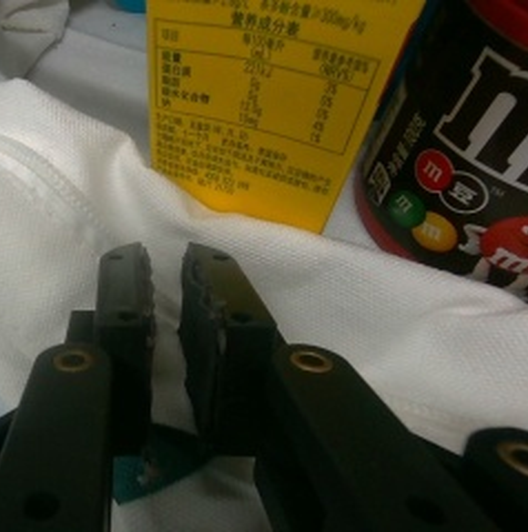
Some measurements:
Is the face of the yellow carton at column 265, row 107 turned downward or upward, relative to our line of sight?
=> downward
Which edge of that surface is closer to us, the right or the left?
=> the right edge
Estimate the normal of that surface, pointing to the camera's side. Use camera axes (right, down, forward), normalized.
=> [-0.25, 0.72, -0.65]
